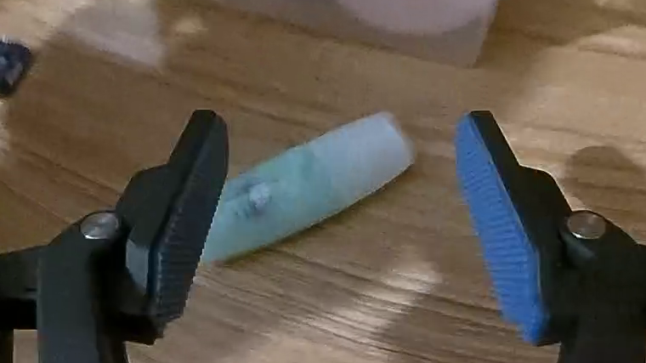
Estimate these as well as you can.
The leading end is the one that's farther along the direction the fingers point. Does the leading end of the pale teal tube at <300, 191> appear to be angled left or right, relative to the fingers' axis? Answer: right
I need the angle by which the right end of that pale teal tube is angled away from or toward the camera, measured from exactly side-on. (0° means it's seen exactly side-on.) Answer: away by 3 deg
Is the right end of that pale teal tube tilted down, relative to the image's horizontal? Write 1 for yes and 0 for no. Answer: 0
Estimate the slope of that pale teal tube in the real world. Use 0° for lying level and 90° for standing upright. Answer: 1 deg
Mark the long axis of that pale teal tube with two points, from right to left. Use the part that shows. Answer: <406, 132> and <192, 245>
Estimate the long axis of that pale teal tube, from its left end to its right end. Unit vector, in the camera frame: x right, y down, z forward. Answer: [0.87, -0.49, 0.10]
